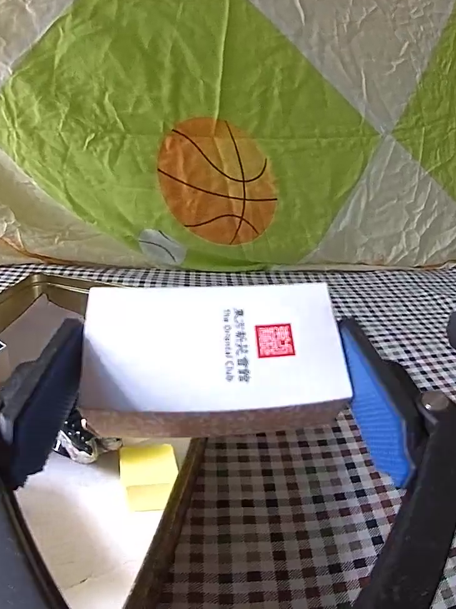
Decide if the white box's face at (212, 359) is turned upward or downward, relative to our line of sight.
Up
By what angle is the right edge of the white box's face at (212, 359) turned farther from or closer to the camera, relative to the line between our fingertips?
2° closer
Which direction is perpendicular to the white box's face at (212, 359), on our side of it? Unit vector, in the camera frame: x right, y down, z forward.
(0.02, -0.50, -0.87)
